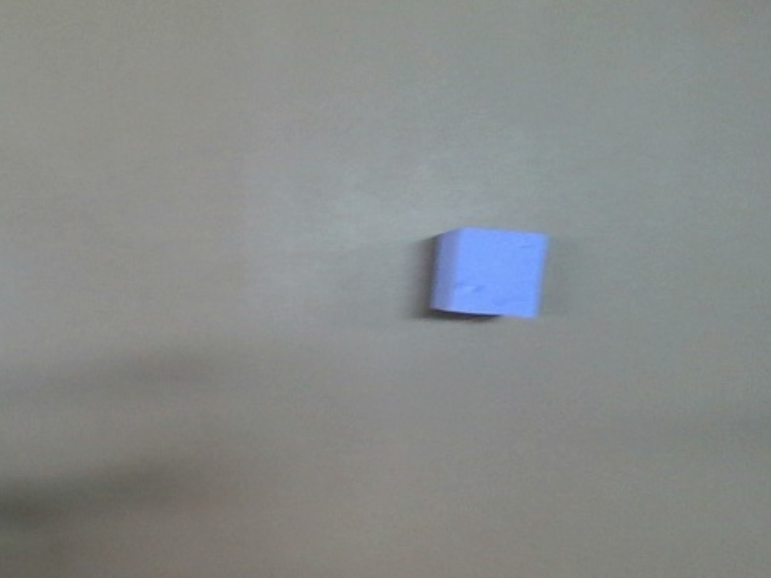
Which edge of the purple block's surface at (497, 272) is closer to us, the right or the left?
Left
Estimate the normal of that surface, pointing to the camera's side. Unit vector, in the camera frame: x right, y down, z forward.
[0.14, 0.01, -0.99]
